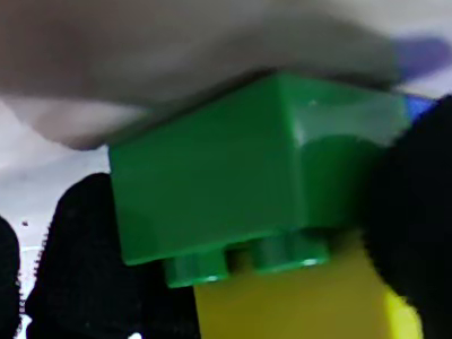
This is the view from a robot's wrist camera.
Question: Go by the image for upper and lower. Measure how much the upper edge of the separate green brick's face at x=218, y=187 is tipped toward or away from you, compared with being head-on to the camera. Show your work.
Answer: Normal (right, down, forward): [-0.50, -0.03, -0.87]
Result: away by 1°

